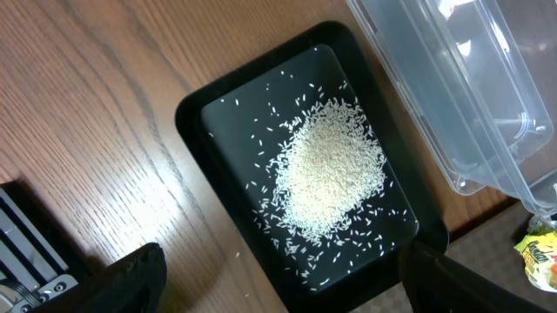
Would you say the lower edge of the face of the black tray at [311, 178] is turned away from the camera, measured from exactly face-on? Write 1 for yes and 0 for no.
1

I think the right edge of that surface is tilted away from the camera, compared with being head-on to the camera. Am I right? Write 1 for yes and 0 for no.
1

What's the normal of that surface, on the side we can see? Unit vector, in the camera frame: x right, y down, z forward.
x=0.08, y=0.11, z=-0.99

